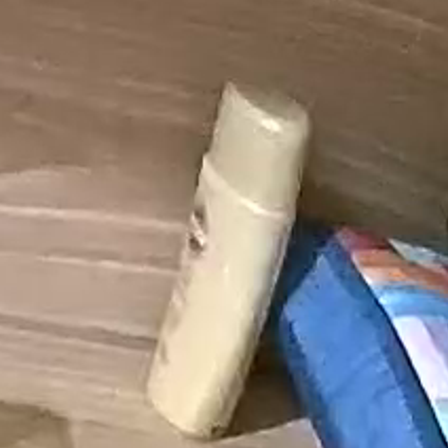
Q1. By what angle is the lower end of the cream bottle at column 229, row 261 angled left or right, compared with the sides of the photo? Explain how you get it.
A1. Ends: lower column 180, row 430; upper column 269, row 90
Result: 15° left

